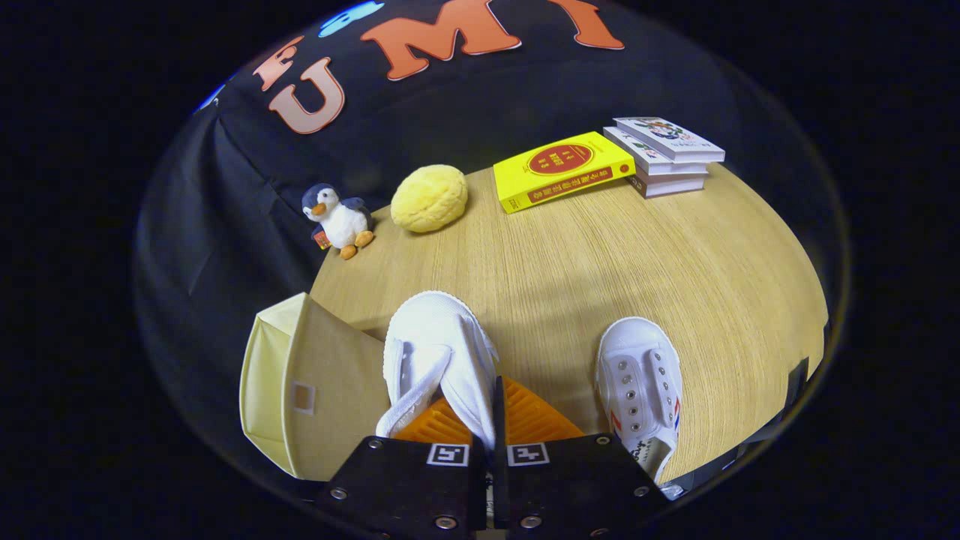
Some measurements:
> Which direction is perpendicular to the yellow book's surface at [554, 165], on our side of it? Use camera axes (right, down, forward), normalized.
(-0.48, -0.52, -0.71)
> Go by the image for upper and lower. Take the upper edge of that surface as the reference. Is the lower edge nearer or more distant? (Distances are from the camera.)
Nearer.
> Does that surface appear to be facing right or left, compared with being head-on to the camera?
Left.
